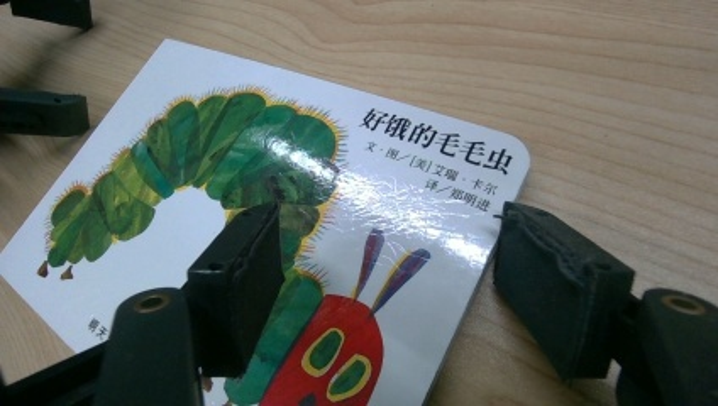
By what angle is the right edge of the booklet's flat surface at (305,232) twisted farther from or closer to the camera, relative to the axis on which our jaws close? 19° closer to the camera.
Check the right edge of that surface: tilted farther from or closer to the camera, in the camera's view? Closer to the camera.
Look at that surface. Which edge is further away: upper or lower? The upper edge.
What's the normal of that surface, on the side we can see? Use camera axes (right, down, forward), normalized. [-0.31, -0.35, -0.88]
